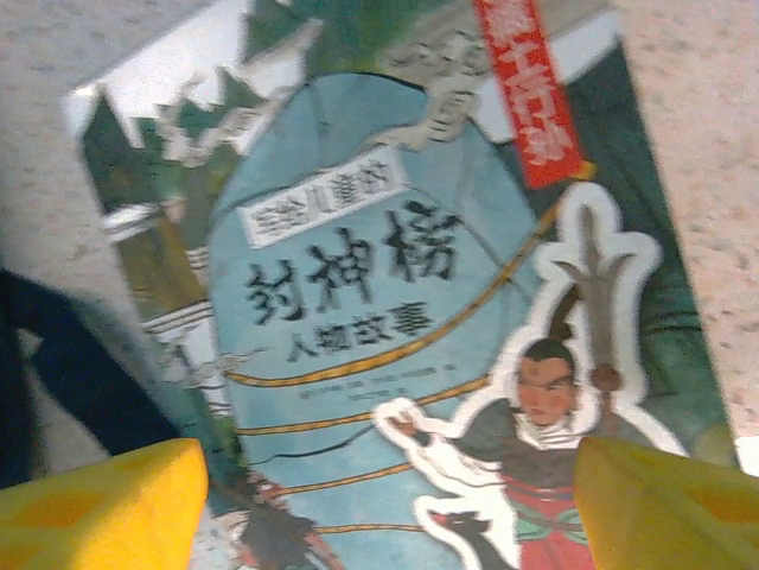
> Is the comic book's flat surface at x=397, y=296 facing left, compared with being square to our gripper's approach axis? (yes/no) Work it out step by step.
Normal (right, down, forward): x=-0.38, y=0.17, z=-0.91
Fingers: x=0.01, y=-0.43, z=0.90
Result: yes
